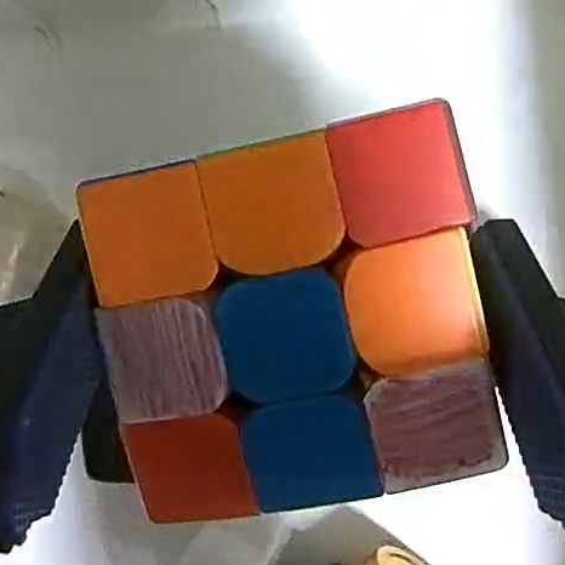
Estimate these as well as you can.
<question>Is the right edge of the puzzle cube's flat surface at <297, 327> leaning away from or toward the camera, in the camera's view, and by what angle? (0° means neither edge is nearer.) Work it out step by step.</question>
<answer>Normal (right, down, forward): (-0.09, 0.13, -0.99)
Result: 4° toward</answer>
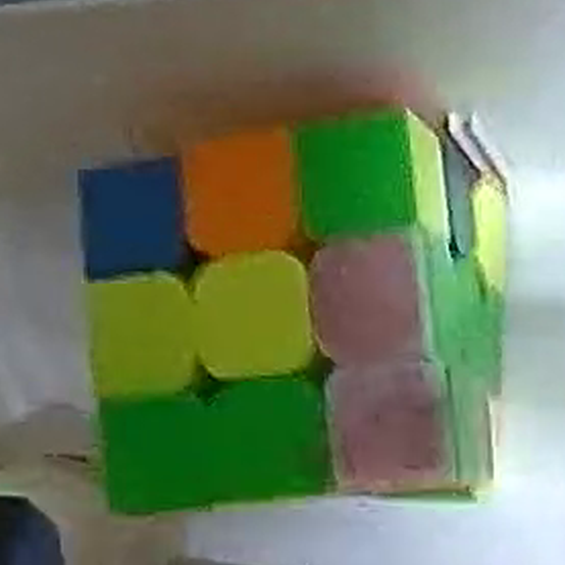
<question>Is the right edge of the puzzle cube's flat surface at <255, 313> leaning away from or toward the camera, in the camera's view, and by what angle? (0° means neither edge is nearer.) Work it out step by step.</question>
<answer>Normal (right, down, forward): (-0.34, -0.12, -0.93)
Result: 21° toward</answer>
